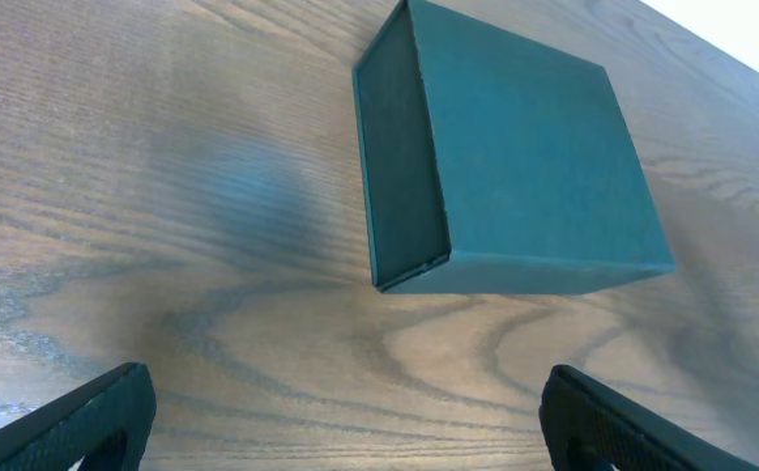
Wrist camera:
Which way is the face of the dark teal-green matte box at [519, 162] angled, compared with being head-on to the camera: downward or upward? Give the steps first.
Normal (right, down, forward): [0.48, -0.32, -0.82]
Result: upward
